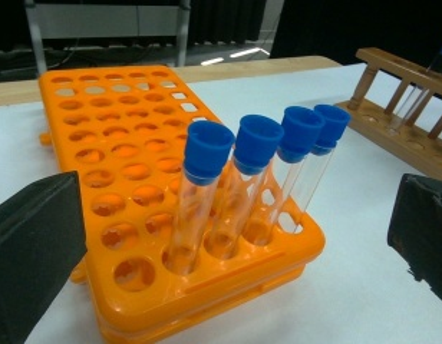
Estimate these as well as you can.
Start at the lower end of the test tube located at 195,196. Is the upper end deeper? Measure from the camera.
no
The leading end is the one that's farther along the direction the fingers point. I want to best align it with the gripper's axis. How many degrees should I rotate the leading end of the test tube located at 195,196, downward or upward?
turn it 66° upward
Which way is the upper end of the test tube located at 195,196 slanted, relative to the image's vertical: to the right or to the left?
to the right
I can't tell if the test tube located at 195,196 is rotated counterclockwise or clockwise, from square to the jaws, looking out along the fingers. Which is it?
clockwise
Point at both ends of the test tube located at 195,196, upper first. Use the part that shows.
213,122 and 177,274
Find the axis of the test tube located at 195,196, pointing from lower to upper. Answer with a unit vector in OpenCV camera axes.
x=0.21, y=-0.74, z=-0.64
